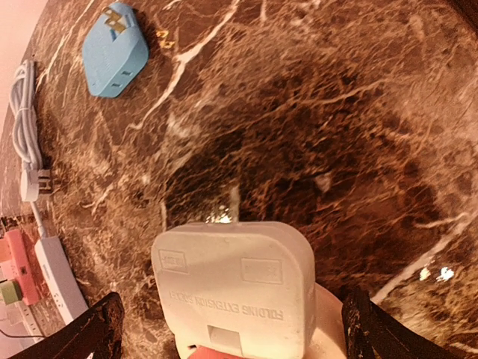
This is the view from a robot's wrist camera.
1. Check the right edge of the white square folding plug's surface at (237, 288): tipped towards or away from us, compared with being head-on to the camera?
towards
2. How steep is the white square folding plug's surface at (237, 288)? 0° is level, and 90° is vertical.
2°
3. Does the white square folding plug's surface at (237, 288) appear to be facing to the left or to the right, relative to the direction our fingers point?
left
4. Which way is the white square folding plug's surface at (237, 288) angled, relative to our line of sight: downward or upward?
down
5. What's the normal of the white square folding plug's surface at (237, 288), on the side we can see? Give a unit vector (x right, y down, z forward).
x=-0.44, y=0.10, z=-0.89
